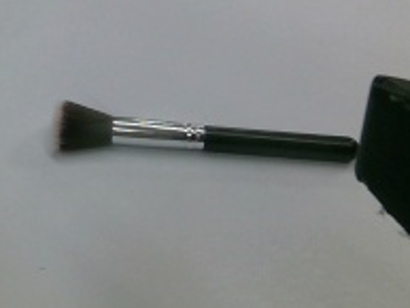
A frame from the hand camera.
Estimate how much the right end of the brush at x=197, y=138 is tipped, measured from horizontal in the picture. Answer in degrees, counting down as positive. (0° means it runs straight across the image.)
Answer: 5
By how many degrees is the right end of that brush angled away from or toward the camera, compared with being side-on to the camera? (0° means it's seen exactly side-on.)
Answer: away from the camera by 9 degrees
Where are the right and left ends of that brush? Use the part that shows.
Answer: x=355, y=150 and x=59, y=127
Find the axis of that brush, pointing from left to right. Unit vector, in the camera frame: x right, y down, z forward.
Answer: (0.99, 0.06, 0.15)
